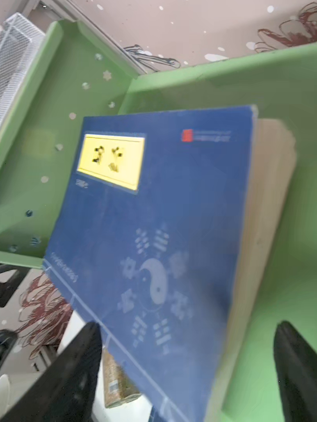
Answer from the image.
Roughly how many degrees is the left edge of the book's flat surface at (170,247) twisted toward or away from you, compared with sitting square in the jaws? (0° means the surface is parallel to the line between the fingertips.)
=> 44° away from me
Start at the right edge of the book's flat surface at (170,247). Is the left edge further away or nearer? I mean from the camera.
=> Further away
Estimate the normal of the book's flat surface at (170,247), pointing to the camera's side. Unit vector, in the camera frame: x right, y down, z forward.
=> x=-0.76, y=-0.10, z=-0.64
